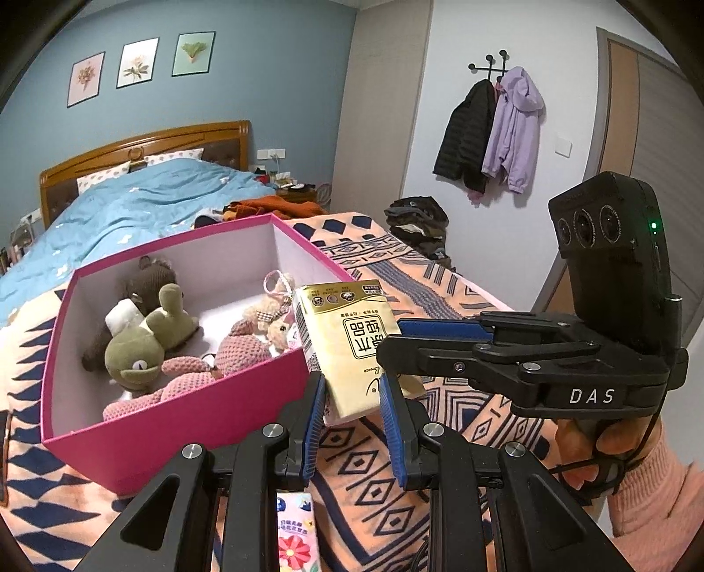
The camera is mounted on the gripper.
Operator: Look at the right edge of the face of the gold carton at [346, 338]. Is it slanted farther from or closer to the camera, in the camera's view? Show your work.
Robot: Normal (right, down, forward): (0.30, -0.53, -0.79)
Result: Farther from the camera
